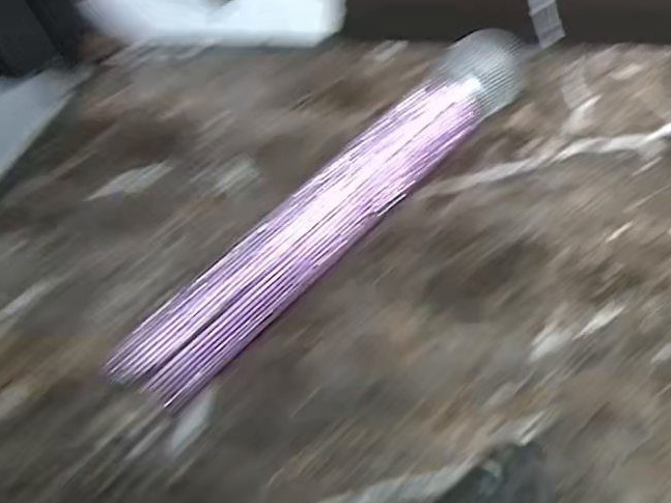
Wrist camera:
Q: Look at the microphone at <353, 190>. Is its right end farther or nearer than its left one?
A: farther
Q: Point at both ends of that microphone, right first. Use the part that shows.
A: <512, 38> and <140, 394>
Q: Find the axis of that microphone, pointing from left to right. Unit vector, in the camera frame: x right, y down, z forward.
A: [0.62, -0.72, 0.30]
